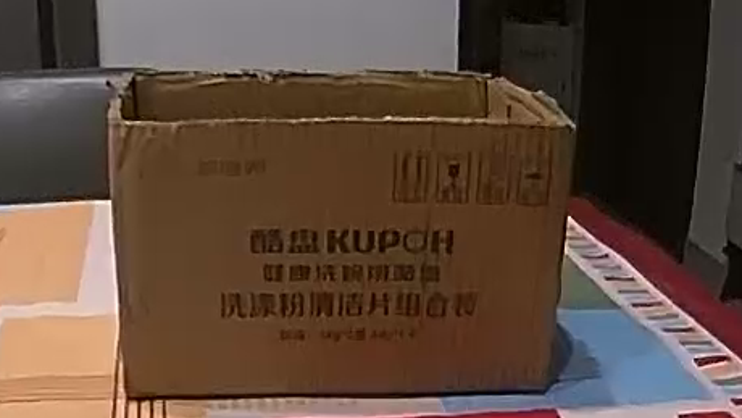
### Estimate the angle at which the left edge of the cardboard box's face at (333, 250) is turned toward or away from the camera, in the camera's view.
7 degrees toward.

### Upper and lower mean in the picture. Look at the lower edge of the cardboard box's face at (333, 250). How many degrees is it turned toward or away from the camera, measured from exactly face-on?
21 degrees away.

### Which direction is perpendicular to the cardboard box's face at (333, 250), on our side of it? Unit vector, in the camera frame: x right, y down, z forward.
[0.14, 0.32, -0.94]

